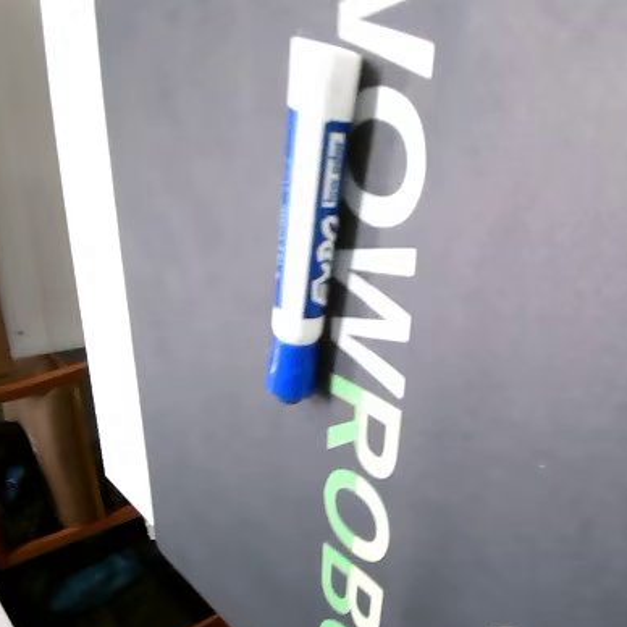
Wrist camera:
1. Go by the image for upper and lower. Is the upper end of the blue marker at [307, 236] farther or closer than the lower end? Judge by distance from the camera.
closer
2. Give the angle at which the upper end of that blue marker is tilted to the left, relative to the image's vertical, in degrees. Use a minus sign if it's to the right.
-7
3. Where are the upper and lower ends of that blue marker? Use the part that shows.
[330, 45] and [288, 401]
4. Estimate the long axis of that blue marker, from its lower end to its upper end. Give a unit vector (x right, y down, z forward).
[0.13, -0.89, -0.44]
